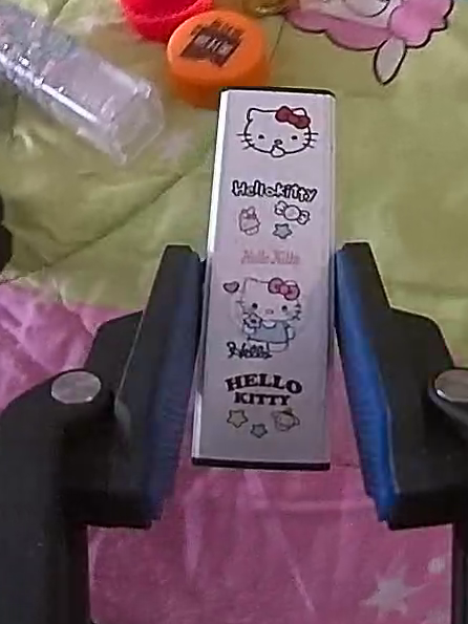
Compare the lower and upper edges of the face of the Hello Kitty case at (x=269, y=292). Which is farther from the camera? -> upper
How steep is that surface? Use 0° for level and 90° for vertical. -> 7°
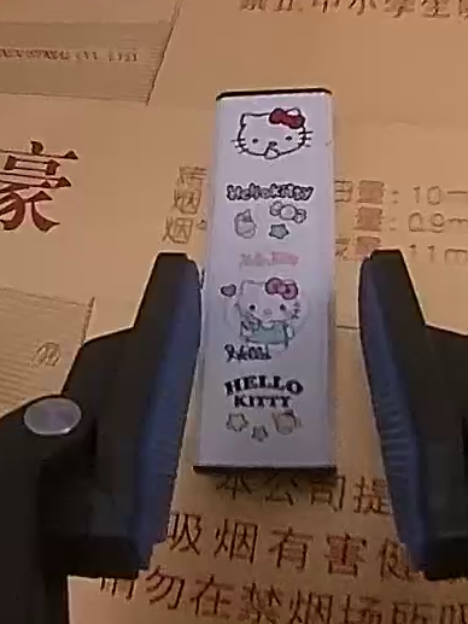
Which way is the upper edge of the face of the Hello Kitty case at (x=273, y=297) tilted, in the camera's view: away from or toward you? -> away
